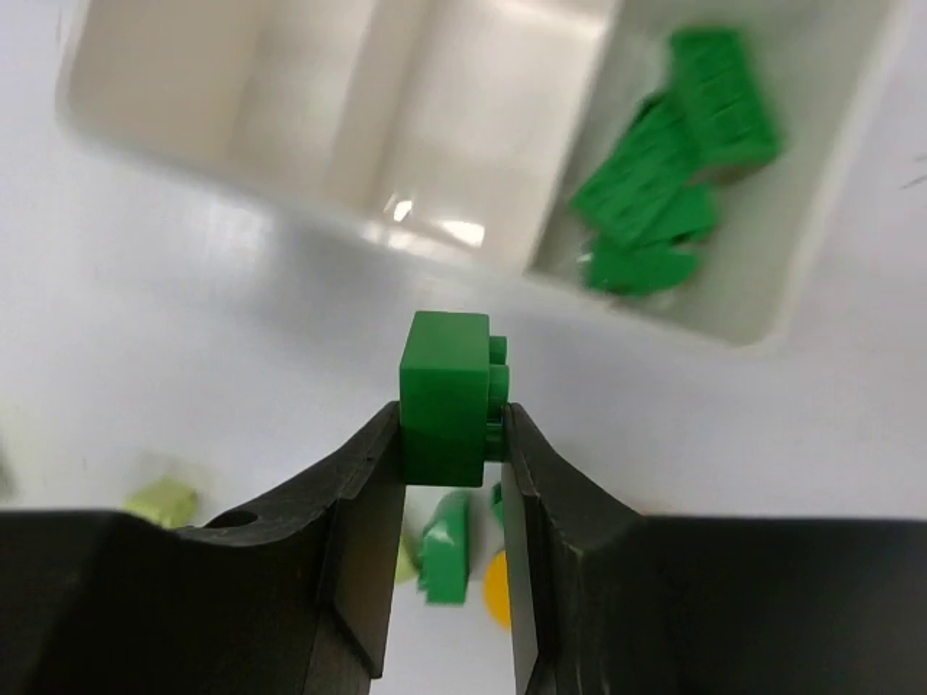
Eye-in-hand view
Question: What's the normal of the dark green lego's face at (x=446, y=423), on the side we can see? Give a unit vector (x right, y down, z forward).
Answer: [-0.01, 0.46, -0.89]

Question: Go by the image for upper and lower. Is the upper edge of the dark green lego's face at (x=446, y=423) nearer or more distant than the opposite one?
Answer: nearer

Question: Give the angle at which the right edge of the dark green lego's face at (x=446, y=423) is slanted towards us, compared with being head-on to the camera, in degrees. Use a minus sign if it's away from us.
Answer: 2

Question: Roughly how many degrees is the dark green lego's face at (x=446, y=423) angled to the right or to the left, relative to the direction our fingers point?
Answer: right by 1°

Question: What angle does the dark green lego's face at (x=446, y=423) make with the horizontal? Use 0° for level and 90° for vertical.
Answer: 22°

